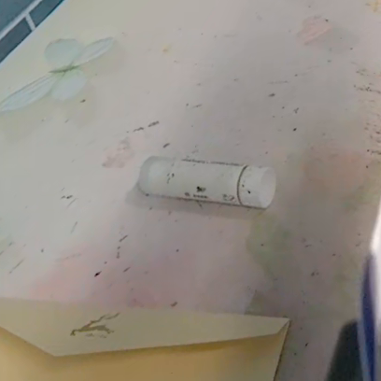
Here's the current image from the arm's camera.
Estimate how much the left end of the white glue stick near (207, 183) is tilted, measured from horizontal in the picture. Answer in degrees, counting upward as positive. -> 7
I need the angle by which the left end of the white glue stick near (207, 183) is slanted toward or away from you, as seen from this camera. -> away by 32 deg
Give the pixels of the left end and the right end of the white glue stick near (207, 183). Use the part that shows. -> (138, 175) and (274, 190)
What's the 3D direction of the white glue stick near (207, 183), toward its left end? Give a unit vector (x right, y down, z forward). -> [-0.83, -0.13, 0.54]
